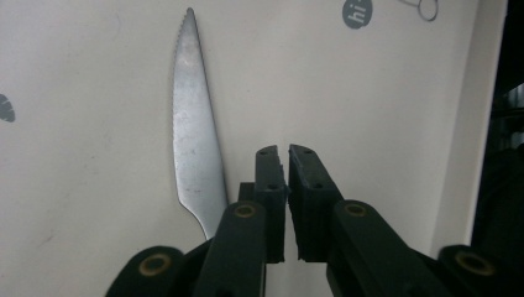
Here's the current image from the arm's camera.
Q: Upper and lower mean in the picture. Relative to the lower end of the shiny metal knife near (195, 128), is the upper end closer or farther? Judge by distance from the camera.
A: Farther
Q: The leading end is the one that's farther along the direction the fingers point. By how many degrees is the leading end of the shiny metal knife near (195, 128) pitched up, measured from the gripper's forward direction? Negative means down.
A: 60
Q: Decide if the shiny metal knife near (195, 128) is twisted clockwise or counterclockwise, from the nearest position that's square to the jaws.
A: Counterclockwise
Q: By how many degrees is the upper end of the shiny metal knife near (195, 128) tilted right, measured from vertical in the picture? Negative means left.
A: -6
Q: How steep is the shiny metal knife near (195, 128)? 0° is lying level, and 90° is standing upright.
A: 0°
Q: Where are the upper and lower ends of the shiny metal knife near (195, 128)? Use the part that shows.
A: (181, 9) and (207, 238)
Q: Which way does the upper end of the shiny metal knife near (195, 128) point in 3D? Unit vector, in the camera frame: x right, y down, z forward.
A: [-0.16, -0.96, 0.21]
